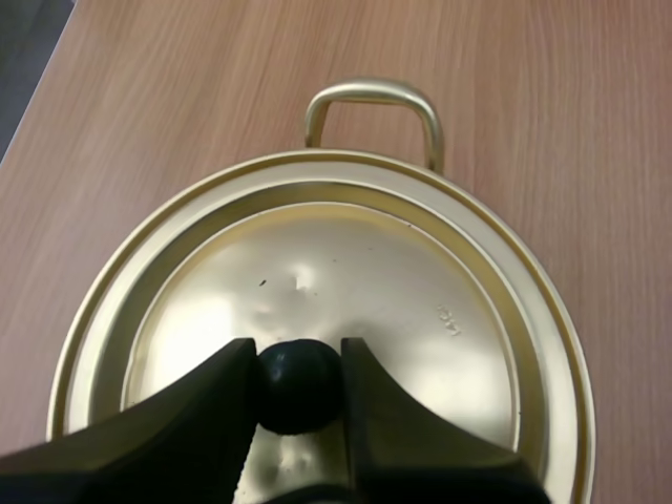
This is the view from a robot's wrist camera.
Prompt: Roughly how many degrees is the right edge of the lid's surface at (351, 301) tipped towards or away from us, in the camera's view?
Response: 5 degrees towards

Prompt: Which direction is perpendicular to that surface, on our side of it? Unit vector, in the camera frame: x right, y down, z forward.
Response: [-0.13, -0.25, -0.96]

